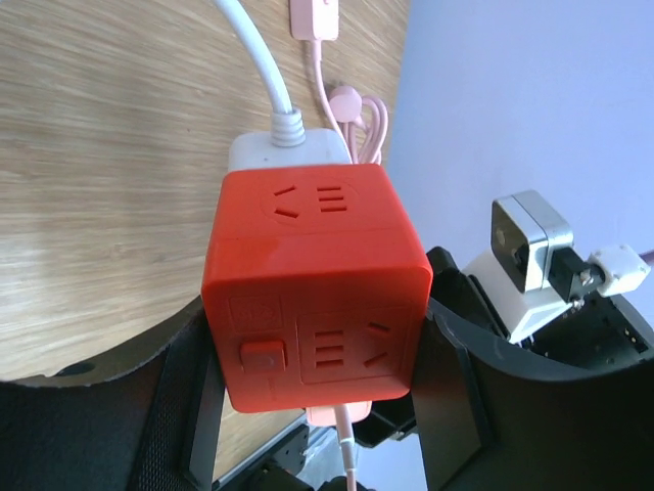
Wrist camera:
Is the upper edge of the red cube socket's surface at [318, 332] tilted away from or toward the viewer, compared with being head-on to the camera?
toward
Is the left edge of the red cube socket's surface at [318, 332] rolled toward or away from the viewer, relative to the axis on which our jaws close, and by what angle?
6 degrees toward
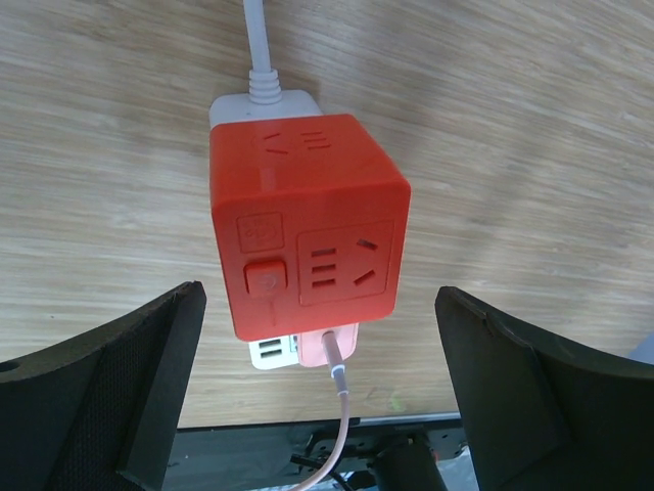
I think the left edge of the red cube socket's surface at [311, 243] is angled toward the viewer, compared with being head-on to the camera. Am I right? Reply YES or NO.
YES
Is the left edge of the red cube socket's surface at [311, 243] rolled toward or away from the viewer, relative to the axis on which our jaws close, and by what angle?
13 degrees toward
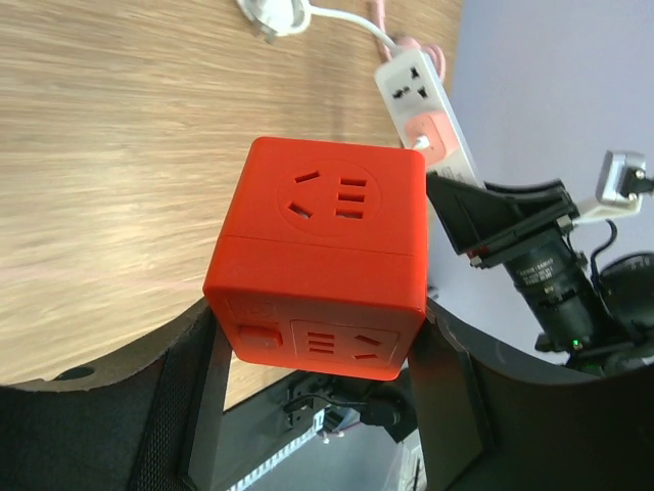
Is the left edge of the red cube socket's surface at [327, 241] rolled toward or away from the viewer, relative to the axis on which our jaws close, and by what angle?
1 degree away
